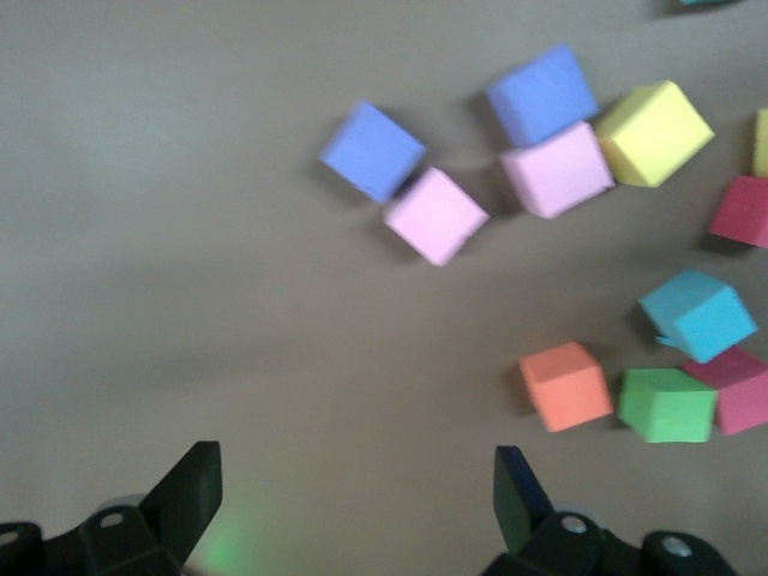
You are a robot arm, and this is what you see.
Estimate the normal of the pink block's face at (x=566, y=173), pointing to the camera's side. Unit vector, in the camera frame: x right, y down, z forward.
(0.03, 0.29, -0.96)

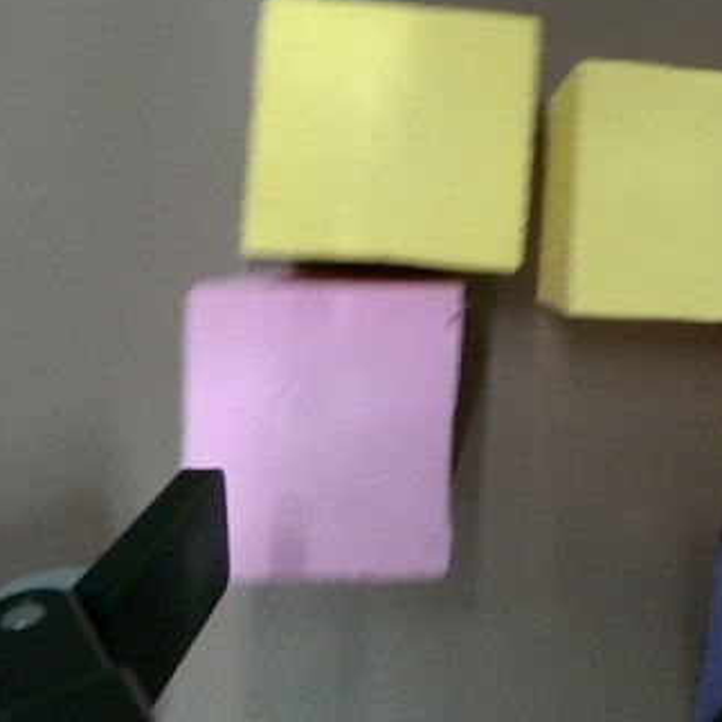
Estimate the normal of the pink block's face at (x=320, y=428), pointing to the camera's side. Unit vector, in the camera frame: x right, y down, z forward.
(-0.06, 0.10, -0.99)

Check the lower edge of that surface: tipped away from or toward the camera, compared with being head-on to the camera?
Away

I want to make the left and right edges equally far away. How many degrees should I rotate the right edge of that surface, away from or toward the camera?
Turn it 6 deg away from the camera

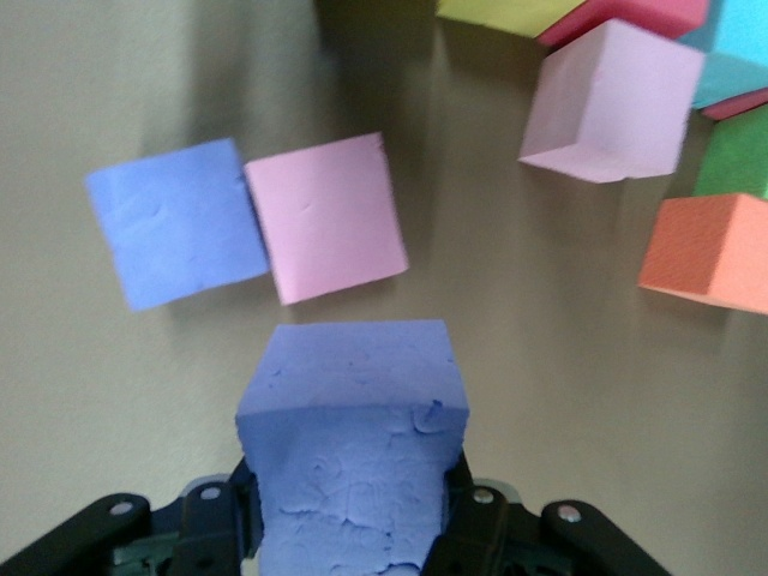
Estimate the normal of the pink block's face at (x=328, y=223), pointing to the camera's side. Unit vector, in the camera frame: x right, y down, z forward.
(0.21, 0.12, -0.97)

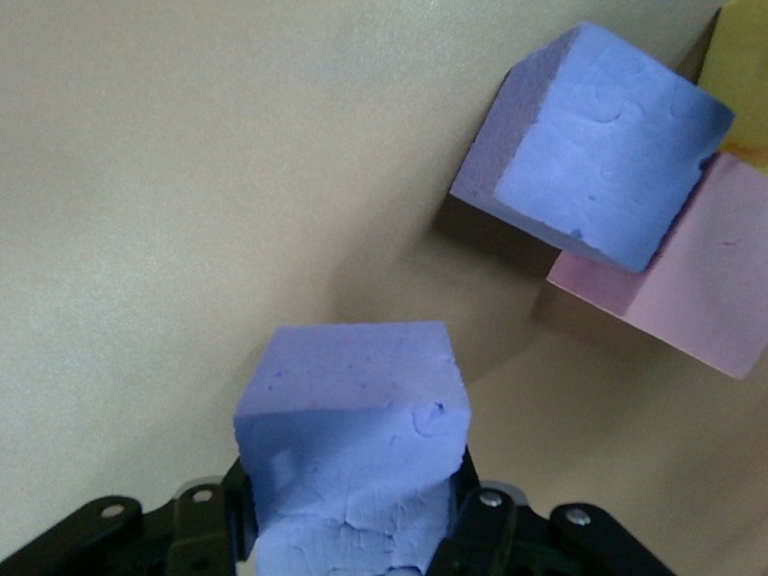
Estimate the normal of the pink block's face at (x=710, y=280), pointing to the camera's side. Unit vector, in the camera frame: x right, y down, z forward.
(0.12, 0.23, -0.97)

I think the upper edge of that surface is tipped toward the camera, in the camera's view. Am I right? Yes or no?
Yes

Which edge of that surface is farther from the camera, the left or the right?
Right

